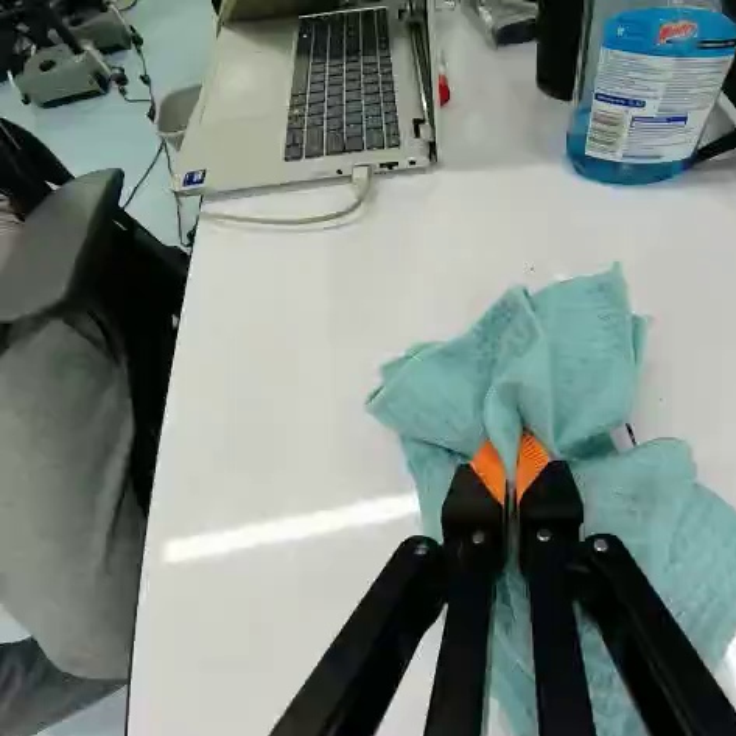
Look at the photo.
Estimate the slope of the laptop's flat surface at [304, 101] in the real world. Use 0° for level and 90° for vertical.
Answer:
1°
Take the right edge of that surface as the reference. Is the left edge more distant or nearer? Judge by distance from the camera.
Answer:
more distant
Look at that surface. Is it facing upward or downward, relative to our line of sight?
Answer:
up
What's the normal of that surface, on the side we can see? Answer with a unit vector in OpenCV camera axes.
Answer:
(-0.29, -0.46, -0.84)
